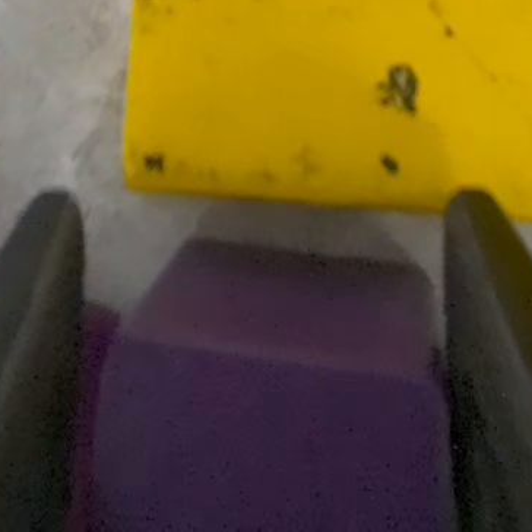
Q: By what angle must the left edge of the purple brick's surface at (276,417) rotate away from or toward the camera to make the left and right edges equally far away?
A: turn it 5 degrees toward the camera
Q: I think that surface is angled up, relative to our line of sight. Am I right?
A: no
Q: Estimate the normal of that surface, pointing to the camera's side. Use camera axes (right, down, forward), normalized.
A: [-0.10, 0.23, -0.97]
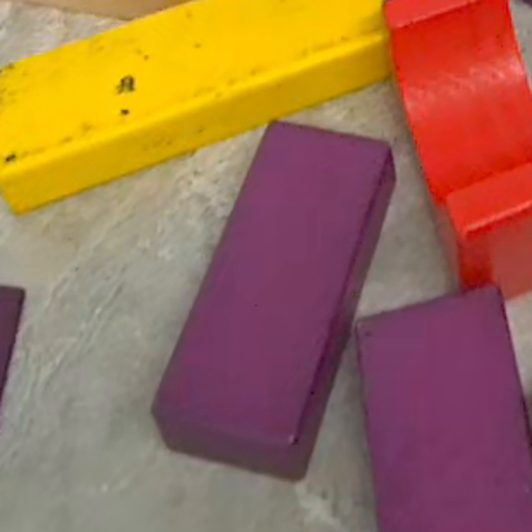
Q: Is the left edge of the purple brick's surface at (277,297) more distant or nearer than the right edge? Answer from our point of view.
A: more distant
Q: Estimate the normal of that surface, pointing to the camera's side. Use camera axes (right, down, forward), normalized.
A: [-0.18, -0.47, -0.86]
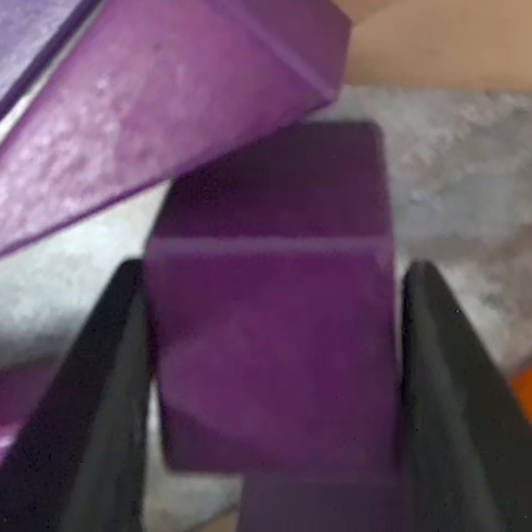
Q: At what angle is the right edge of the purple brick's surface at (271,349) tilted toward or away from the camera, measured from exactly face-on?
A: 7 degrees toward
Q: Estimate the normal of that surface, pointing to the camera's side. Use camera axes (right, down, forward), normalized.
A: [-0.11, 0.55, -0.83]
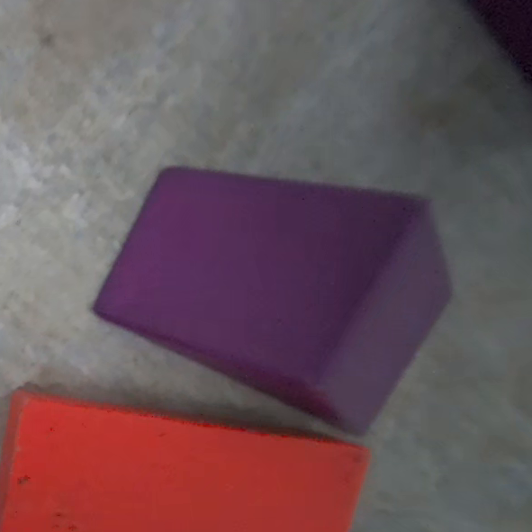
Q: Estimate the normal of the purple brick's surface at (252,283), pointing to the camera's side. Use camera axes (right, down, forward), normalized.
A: [-0.17, -0.32, -0.93]
